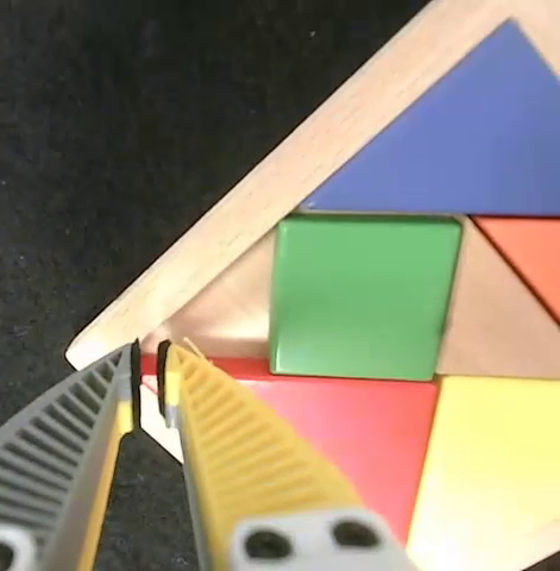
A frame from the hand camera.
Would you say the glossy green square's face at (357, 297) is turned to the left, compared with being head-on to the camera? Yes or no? No.
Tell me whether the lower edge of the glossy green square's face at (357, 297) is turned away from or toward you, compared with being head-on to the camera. Away.
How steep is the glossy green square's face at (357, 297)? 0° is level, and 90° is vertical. 1°.
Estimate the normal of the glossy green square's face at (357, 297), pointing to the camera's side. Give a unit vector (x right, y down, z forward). [0.11, 0.37, -0.92]
